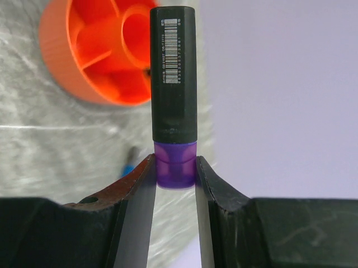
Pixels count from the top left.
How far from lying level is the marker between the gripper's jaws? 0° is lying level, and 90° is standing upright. 0°
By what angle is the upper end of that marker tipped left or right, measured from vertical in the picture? 2° left
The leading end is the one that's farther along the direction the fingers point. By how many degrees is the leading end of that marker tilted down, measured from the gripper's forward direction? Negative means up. -53
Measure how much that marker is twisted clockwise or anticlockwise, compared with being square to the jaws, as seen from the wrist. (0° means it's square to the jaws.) 2° anticlockwise
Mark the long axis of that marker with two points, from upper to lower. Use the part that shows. column 170, row 6 and column 176, row 189
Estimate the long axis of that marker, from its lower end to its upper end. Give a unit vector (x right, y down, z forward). x=-0.03, y=-0.97, z=-0.23
